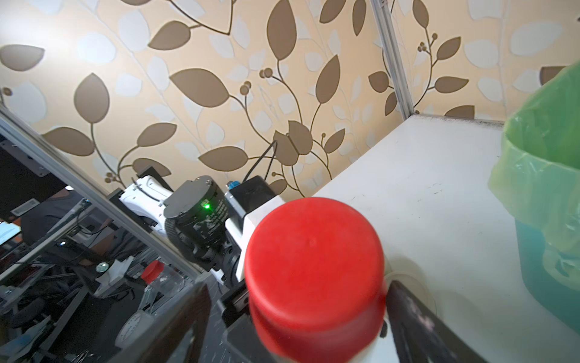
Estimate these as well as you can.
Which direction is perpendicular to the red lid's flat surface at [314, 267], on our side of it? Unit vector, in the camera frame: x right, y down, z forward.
(-0.11, -0.66, -0.74)
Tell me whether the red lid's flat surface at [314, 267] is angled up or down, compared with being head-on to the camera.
Up.
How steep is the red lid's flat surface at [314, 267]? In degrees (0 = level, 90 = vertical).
30 degrees.
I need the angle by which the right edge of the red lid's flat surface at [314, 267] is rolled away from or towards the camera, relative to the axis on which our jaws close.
Towards by 5 degrees.
